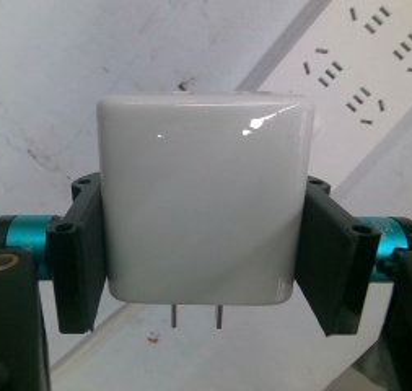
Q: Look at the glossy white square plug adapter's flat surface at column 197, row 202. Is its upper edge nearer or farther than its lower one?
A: nearer
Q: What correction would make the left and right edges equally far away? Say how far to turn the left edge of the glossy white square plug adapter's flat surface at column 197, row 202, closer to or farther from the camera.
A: turn it farther from the camera by 3 degrees
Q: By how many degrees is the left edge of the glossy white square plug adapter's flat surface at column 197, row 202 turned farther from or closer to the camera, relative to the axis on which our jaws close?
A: farther by 2 degrees
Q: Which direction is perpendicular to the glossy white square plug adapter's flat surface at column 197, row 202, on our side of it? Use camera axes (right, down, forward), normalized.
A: [0.08, 0.28, -0.96]
